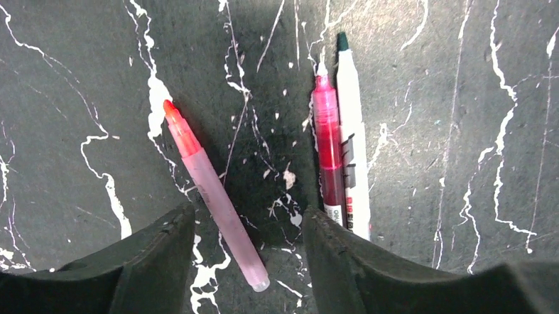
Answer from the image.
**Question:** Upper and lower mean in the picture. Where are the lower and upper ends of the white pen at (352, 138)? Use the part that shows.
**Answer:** (360, 240) and (343, 31)

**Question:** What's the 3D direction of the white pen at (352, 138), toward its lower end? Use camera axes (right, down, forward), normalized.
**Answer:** x=0.15, y=0.96, z=0.26

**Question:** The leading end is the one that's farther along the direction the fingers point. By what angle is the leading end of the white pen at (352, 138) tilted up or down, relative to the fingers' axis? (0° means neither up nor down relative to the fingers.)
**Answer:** 57 degrees up

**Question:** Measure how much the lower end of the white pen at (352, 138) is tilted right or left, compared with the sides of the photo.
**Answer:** 5 degrees right

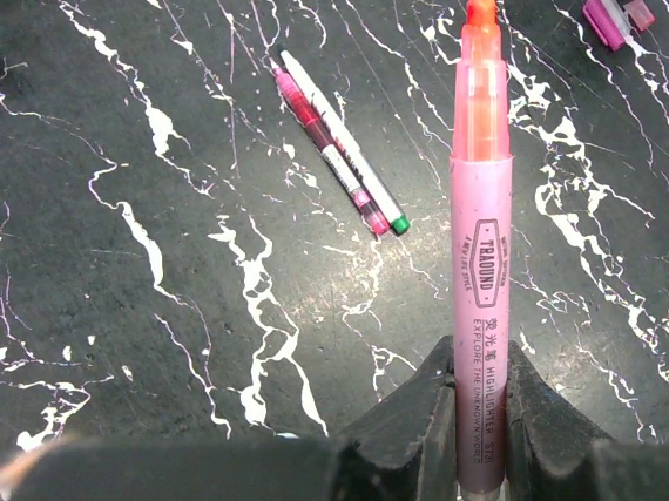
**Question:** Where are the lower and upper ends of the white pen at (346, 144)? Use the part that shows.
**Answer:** (405, 231) and (280, 44)

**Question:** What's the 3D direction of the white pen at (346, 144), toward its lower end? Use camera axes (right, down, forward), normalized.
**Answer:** x=0.53, y=0.82, z=-0.21

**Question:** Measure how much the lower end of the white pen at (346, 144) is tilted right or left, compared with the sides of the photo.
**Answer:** 34 degrees right

